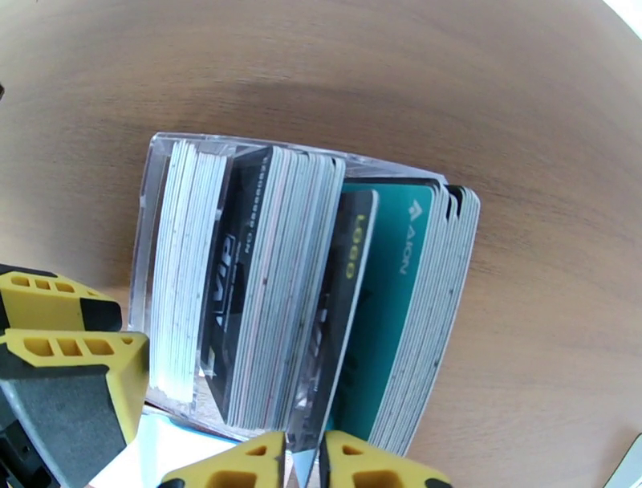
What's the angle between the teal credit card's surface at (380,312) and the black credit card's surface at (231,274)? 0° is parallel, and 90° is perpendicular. 9 deg
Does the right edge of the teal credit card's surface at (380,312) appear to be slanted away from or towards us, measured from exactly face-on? Towards us
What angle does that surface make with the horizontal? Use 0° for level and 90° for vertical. 61 deg
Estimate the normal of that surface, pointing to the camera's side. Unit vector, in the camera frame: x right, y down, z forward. x=-0.84, y=-0.14, z=-0.53
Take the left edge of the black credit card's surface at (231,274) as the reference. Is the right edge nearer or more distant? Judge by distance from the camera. Nearer
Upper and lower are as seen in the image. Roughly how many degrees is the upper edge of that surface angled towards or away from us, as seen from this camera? 7 deg away from us
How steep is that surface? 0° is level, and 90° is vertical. 51 deg
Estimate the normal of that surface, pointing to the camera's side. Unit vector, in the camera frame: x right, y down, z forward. x=-0.74, y=-0.11, z=-0.66
